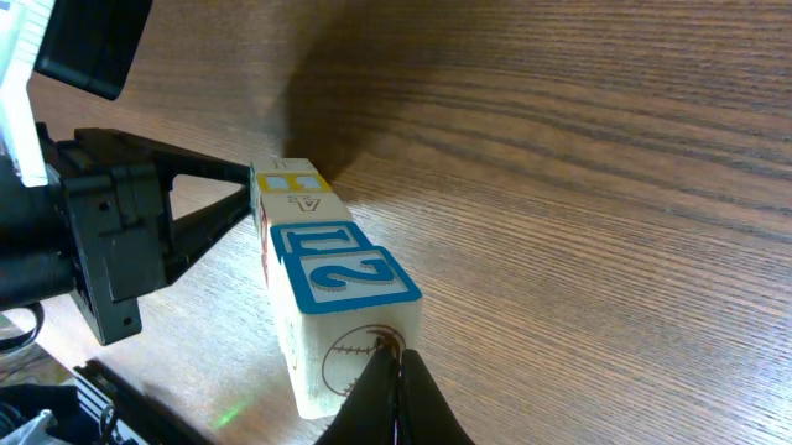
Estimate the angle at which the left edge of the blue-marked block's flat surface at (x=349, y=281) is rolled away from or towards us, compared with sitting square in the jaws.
3° towards us.
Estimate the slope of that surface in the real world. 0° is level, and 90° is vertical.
88°.
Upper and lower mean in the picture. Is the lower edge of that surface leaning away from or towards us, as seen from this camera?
Towards us.
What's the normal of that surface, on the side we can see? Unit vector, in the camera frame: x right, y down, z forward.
(0.06, -0.93, -0.37)
